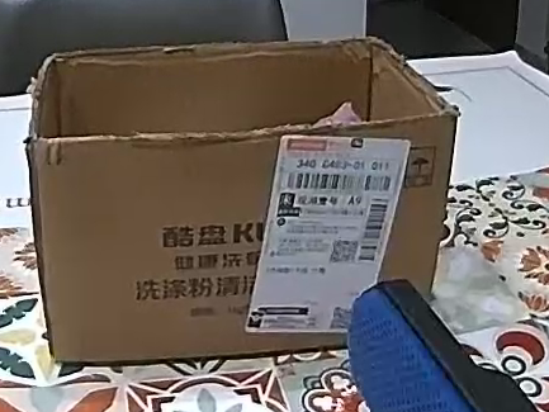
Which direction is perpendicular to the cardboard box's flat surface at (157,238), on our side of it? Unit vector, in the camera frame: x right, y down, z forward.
(0.18, 0.50, -0.85)
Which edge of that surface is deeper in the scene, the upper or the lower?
The lower edge.
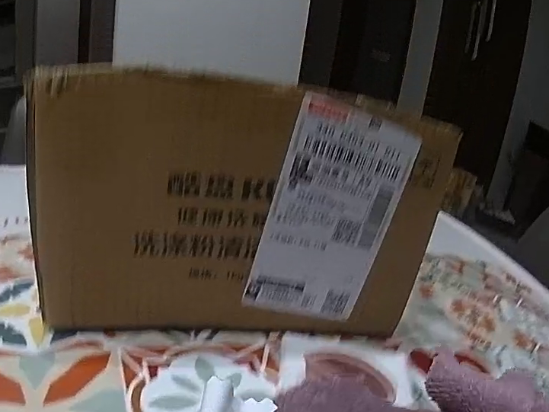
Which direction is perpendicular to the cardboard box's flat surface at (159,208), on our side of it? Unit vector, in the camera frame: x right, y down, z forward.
(0.28, 0.33, -0.90)
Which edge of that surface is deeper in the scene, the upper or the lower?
The lower edge.
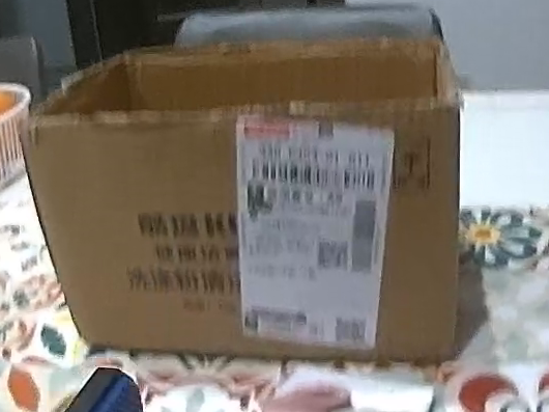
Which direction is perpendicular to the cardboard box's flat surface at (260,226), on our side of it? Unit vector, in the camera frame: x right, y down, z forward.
(-0.20, 0.46, -0.86)
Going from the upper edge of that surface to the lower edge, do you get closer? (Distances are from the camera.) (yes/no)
No.
